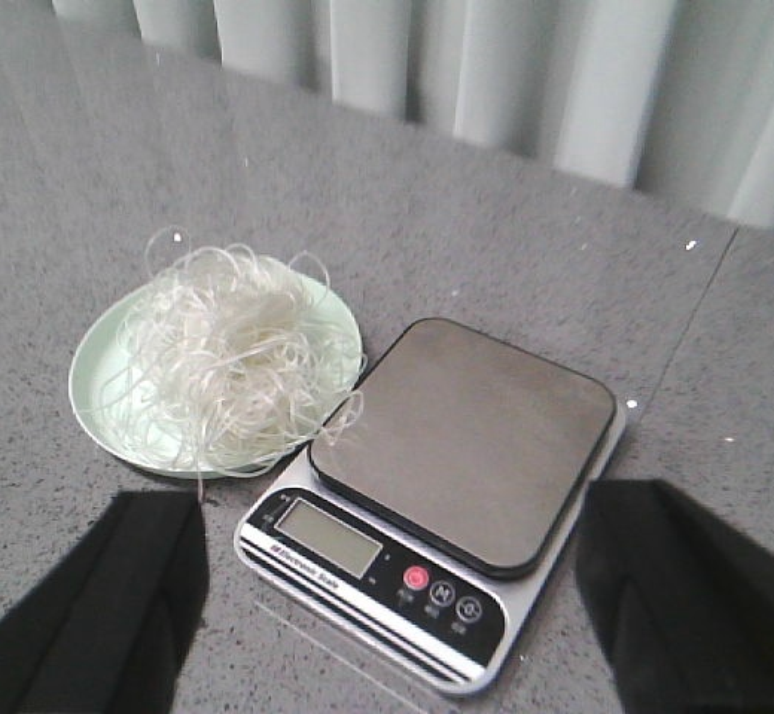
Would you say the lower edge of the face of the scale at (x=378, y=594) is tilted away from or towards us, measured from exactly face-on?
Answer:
towards
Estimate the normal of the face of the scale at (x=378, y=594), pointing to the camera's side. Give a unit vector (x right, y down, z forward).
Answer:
[-0.09, -0.60, -0.79]
